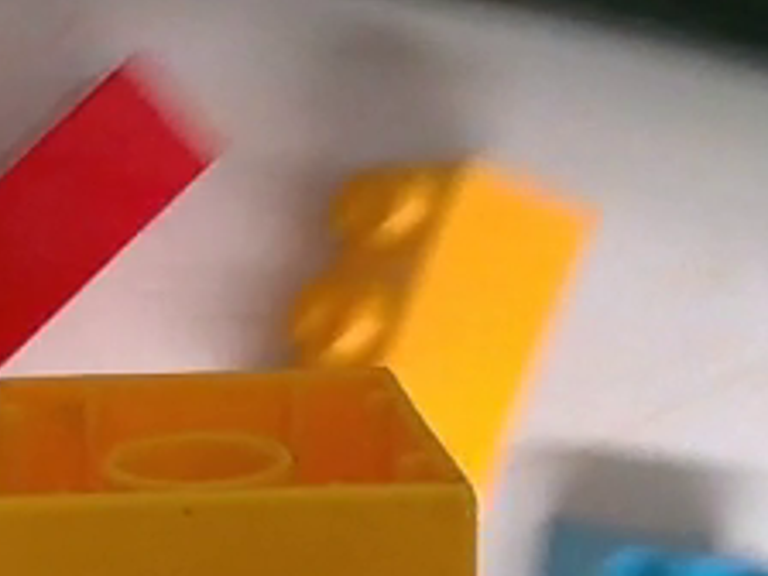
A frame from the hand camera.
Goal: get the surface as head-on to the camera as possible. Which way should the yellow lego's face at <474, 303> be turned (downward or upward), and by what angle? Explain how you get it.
Normal (right, down, forward): [0.36, 0.06, -0.93]
Result: Turn it up by 5 degrees

